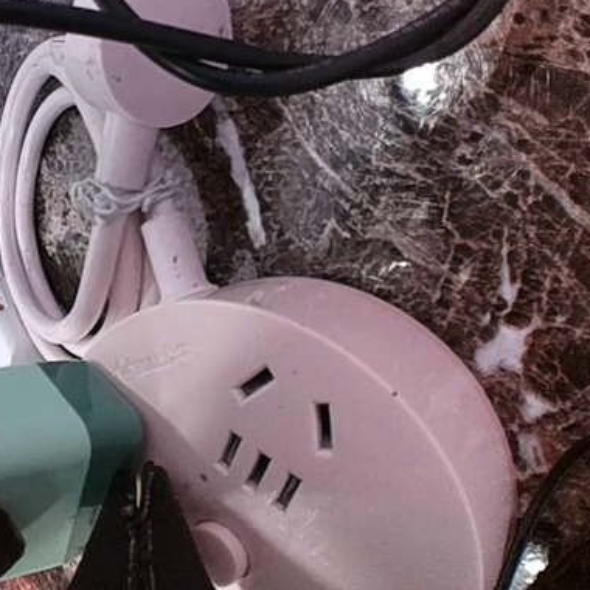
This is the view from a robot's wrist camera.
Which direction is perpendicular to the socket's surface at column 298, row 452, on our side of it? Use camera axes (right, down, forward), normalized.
(-0.45, 0.14, -0.88)
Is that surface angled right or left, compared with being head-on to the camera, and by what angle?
29° left
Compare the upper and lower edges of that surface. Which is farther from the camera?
Lower
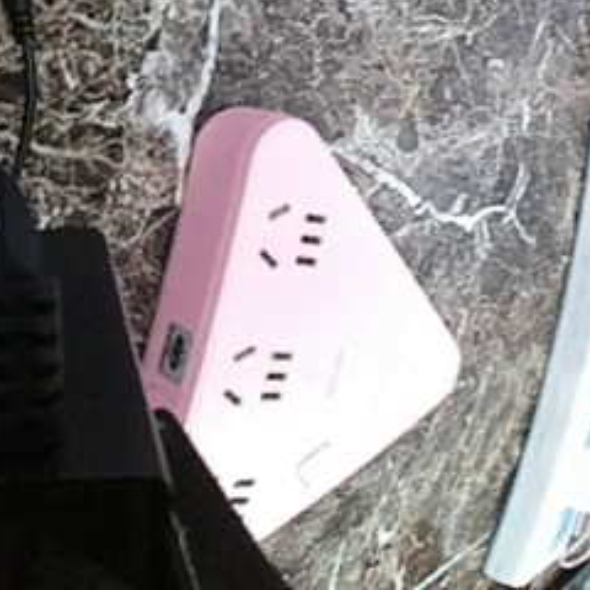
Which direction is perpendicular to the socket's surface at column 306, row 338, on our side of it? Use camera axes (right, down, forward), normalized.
(0.61, 0.26, -0.75)
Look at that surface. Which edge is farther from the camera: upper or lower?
Lower
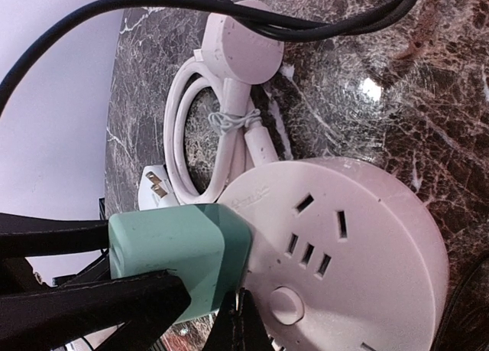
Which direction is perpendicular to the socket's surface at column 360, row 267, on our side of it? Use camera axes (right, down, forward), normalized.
(-0.75, 0.00, -0.66)
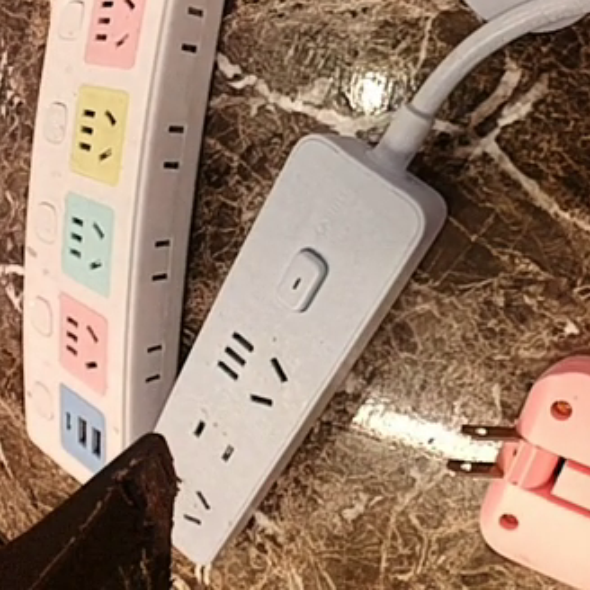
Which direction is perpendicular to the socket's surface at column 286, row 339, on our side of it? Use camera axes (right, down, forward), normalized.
(-0.49, 0.25, -0.83)
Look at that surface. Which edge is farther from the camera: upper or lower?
Lower
